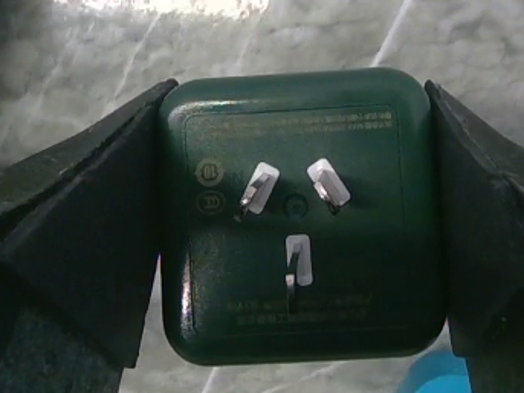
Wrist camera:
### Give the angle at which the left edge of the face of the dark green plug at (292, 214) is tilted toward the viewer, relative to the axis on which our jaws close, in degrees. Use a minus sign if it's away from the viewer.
-1

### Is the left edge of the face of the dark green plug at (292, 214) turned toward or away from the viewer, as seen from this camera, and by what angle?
4 degrees away from the viewer

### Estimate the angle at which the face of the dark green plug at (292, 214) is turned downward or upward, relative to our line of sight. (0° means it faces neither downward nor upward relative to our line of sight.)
7 degrees downward

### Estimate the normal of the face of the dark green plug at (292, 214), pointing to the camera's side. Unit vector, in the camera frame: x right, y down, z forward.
[-0.12, 0.09, -0.99]

